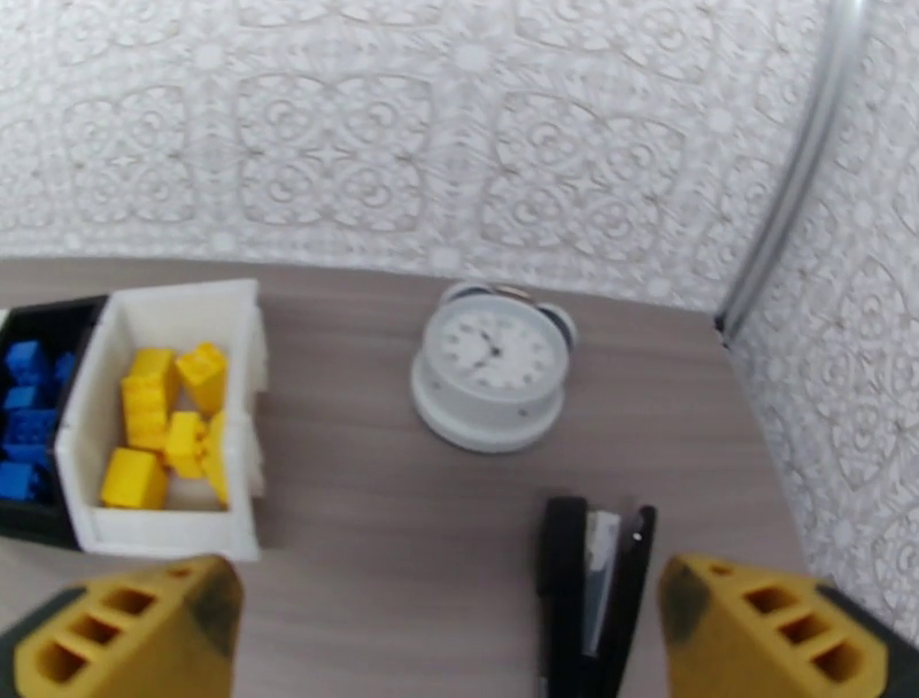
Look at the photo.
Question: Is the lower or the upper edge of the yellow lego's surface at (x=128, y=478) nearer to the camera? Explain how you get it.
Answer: Normal (right, down, forward): x=0.20, y=-0.70, z=-0.69
Result: lower

